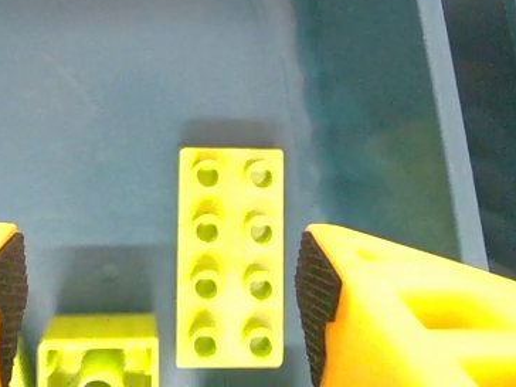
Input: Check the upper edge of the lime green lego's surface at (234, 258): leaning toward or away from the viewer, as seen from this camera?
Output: Toward the viewer.
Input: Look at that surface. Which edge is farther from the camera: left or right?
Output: The right edge.
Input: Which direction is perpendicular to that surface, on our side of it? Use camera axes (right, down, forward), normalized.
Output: (0.21, 0.11, -0.97)
